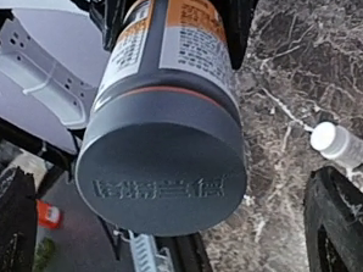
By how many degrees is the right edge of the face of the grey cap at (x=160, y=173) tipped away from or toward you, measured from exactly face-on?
toward me by 5°
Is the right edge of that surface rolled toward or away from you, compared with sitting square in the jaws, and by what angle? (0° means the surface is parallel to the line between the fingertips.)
toward me by 2°
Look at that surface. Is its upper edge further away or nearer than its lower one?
nearer
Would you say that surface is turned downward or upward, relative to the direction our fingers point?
upward
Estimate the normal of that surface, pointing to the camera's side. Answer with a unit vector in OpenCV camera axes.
(-0.02, 0.62, -0.79)
